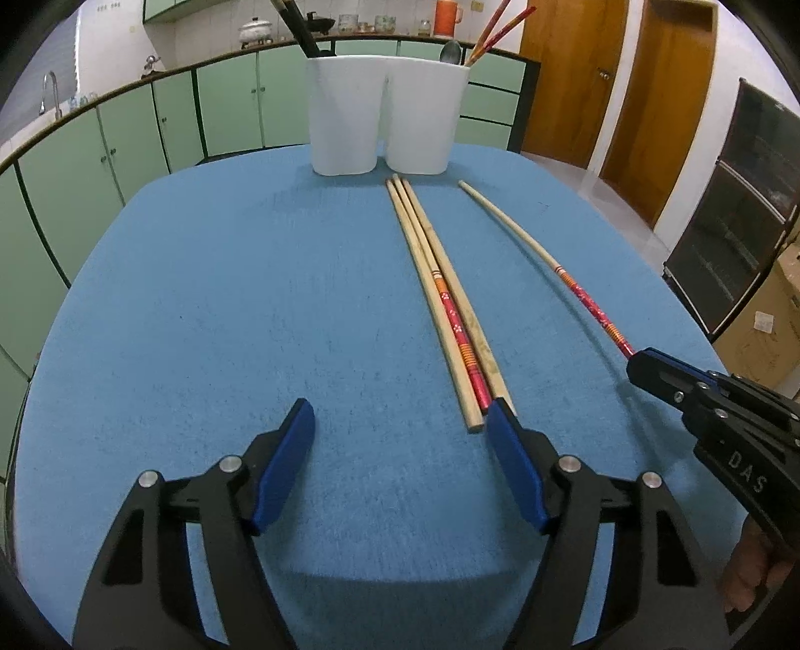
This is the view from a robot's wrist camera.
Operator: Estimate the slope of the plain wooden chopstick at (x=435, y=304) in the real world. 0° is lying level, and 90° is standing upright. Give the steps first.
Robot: Ends: lower (x=477, y=431); upper (x=388, y=179)
Axis, upper to lower (right, down, forward): [0.18, 0.76, -0.62]
Up: [0.07, -0.64, -0.77]
Result: 0 deg
